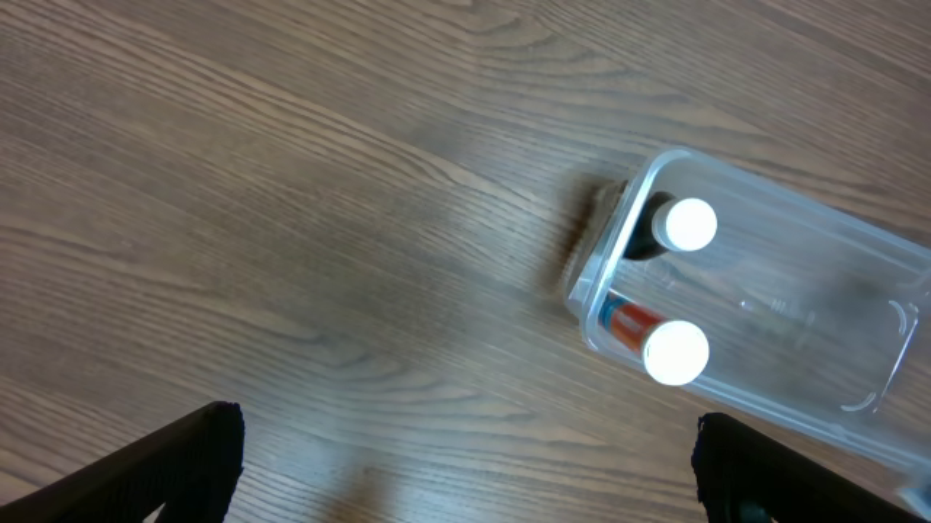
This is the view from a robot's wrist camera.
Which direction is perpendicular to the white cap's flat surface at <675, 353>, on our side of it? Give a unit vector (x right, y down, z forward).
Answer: x=-0.01, y=0.10, z=-1.00
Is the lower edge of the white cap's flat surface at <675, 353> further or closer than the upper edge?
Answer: Further
